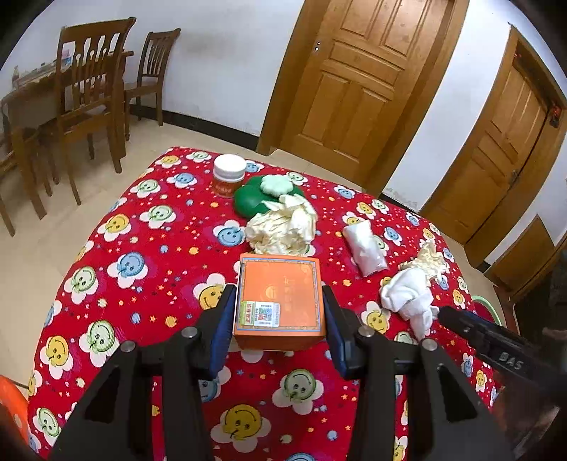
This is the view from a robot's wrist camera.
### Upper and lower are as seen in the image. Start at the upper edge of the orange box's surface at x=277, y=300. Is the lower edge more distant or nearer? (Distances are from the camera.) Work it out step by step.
Normal (right, down, forward): [0.09, -0.57, -0.82]
Result: nearer

